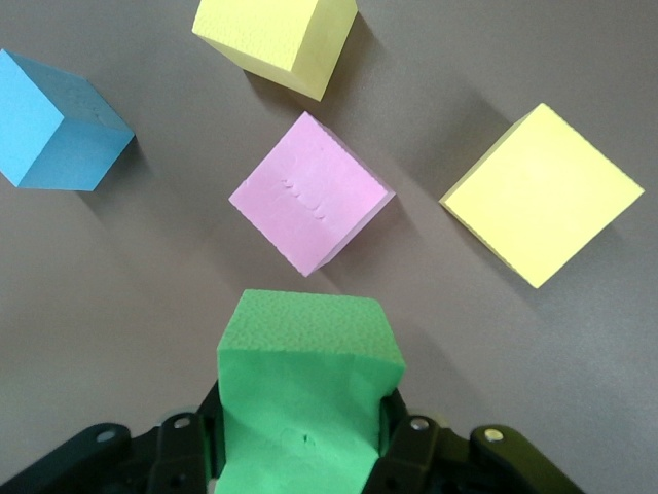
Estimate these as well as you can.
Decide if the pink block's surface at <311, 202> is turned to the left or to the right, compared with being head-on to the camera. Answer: To the left.
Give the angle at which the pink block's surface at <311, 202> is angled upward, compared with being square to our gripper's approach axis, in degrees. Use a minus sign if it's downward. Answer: -1
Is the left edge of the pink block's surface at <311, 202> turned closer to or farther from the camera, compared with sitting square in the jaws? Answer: Farther from the camera.
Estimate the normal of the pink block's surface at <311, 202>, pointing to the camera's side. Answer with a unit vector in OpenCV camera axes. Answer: [-0.22, 0.10, -0.97]
